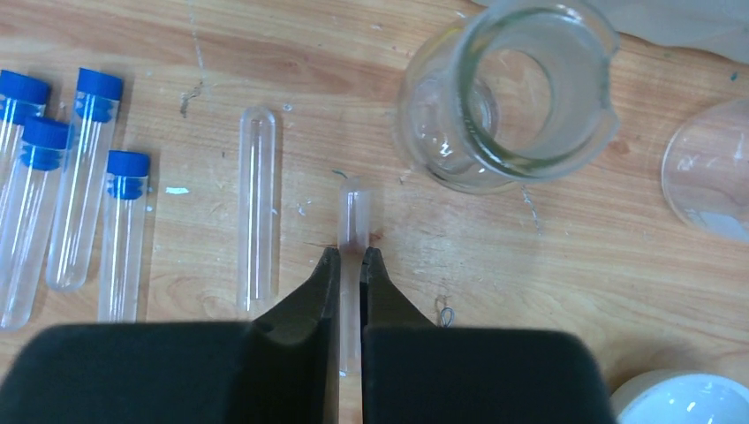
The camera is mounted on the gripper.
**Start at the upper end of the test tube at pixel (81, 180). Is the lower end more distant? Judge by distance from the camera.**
yes

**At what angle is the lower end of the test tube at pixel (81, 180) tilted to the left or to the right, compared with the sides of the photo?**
10 degrees left

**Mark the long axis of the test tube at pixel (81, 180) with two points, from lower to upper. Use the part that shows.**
(63, 290) and (100, 72)

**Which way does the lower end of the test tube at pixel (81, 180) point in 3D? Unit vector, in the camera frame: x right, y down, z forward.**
(-0.31, 0.93, 0.20)

